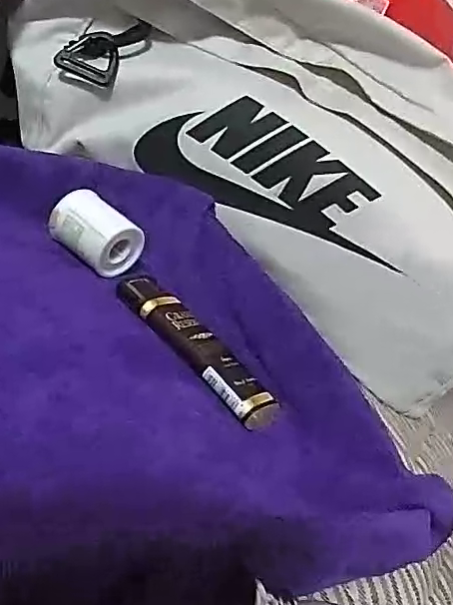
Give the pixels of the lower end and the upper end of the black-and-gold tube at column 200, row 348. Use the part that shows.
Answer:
column 269, row 424 and column 125, row 278
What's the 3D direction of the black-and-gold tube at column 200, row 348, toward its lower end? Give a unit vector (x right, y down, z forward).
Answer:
[0.70, 0.63, -0.33]
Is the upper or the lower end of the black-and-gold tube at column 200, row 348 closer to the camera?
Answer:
the lower end
